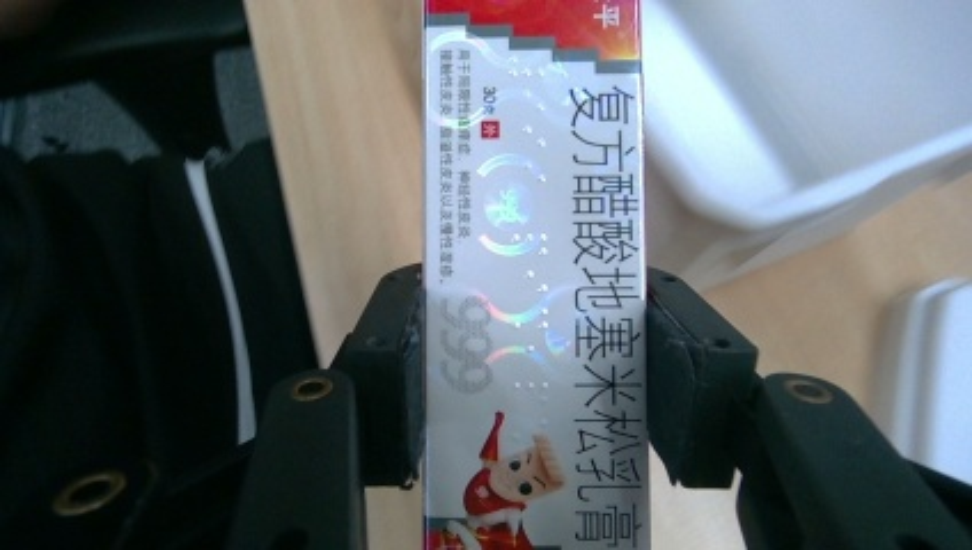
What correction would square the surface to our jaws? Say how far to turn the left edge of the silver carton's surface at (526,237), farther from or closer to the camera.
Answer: Turn it closer to the camera by 3°
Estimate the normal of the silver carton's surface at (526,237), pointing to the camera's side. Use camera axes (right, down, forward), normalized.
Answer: [-0.04, -0.05, -1.00]
